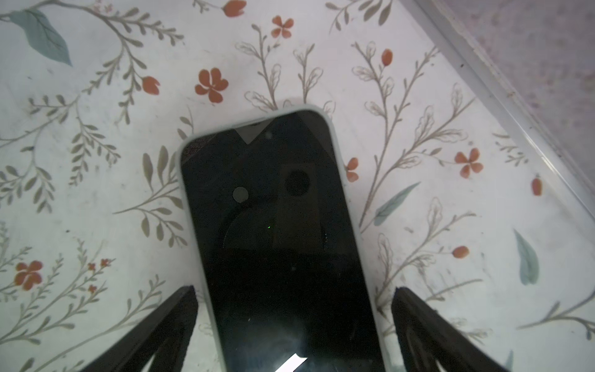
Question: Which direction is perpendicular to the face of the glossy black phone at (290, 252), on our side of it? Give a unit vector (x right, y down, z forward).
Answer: x=0.01, y=0.00, z=-1.00

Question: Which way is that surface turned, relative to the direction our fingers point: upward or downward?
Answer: up

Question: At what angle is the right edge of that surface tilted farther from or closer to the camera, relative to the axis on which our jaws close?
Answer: closer by 1 degree

